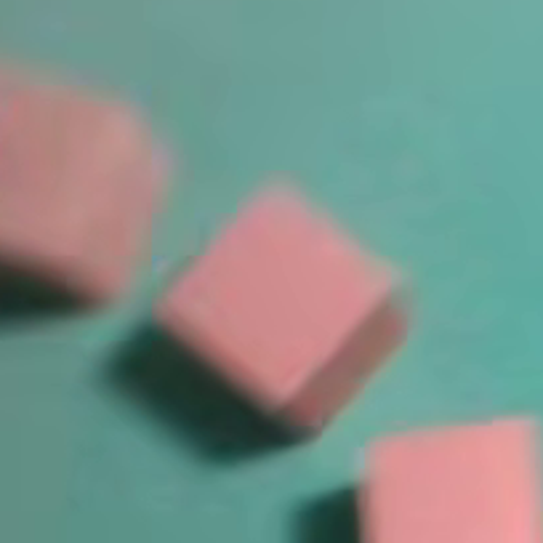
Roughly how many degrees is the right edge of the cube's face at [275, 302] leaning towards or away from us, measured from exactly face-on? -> 19° towards us.
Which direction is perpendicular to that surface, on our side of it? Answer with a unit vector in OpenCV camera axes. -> [-0.32, -0.22, -0.92]
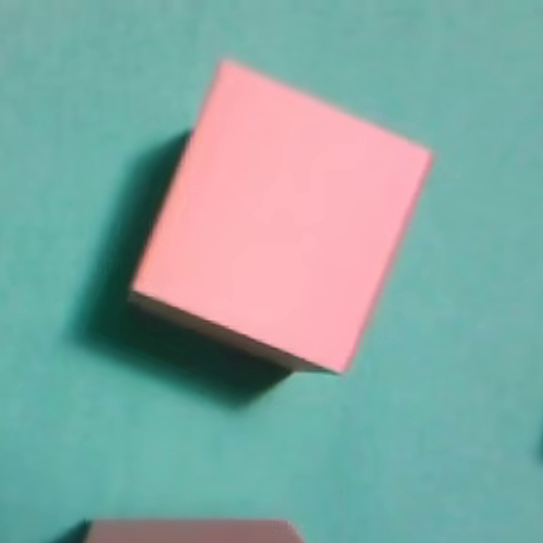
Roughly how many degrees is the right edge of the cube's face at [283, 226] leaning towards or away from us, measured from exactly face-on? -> 7° away from us.
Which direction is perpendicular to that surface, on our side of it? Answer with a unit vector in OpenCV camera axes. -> [0.11, -0.07, -0.99]
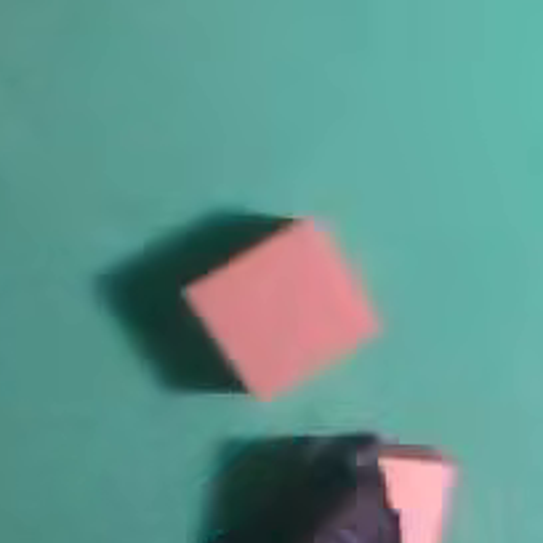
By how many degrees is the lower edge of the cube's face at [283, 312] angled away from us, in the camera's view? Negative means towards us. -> 4
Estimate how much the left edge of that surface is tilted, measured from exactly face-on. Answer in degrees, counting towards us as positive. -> -4
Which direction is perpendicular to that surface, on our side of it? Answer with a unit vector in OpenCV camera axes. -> [-0.08, 0.03, -1.00]
